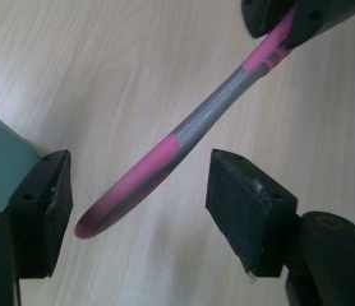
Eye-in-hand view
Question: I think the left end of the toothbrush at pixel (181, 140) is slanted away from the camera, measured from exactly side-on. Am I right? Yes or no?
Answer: no

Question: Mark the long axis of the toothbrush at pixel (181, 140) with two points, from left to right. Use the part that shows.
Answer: (80, 239) and (303, 17)

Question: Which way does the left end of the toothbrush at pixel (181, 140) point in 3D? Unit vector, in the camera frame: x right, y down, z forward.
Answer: x=-0.69, y=0.71, z=-0.15

